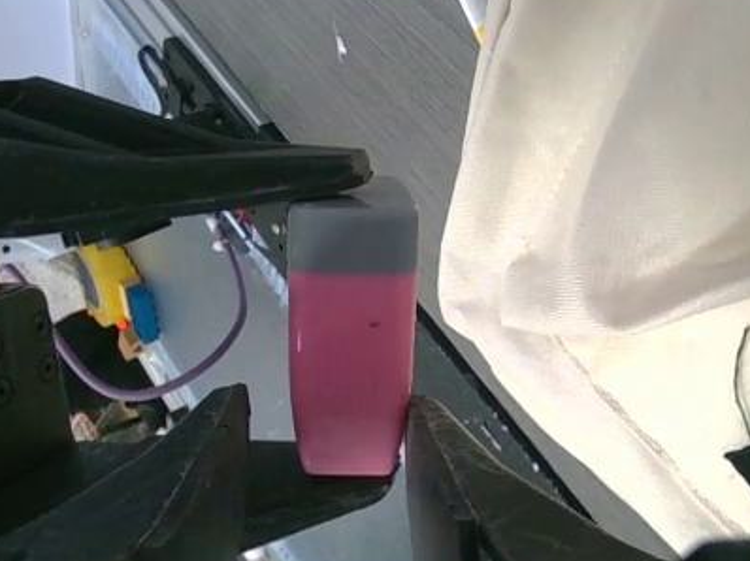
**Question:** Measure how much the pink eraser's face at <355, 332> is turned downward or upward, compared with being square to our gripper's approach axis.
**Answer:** up by 33 deg

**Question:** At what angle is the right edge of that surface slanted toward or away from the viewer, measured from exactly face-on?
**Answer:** away by 2 deg

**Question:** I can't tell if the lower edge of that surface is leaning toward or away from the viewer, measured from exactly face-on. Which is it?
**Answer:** away

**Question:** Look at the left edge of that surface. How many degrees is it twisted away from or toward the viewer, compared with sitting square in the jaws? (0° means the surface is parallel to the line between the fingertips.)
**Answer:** 0 deg

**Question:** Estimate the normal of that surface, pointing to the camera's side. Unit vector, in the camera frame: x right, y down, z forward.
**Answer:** x=0.05, y=0.27, z=-0.96

